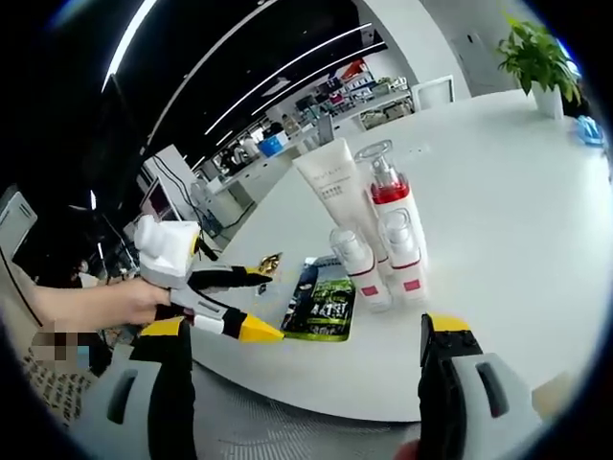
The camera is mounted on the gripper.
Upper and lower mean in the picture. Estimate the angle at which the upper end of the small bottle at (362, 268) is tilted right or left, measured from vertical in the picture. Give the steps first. Ends: upper (338, 226); lower (384, 311)
Result: left by 28 degrees
